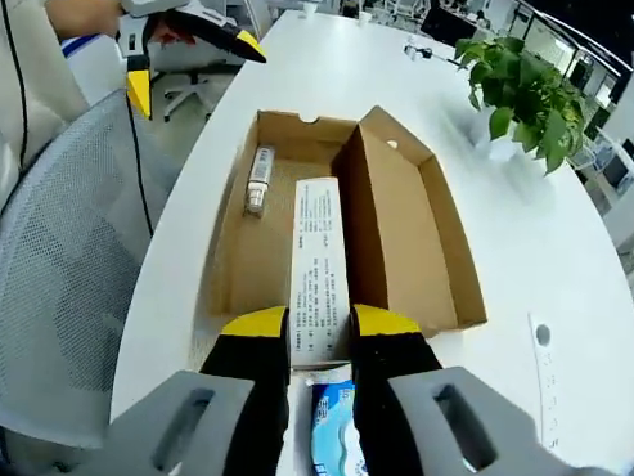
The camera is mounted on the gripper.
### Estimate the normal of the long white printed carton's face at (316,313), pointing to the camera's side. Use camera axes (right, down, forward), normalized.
x=-0.01, y=-0.61, z=-0.79

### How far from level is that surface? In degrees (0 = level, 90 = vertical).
11°

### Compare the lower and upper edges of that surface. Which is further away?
upper

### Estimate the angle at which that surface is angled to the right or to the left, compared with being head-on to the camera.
1° left

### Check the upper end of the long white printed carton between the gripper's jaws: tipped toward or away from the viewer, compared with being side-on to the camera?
away

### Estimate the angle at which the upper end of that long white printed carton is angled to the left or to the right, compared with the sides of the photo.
1° left

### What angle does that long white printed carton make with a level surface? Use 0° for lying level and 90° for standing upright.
4°

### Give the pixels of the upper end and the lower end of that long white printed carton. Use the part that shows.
(316,178) and (319,371)

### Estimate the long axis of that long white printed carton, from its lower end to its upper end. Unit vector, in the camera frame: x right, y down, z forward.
x=-0.01, y=-0.81, z=0.59

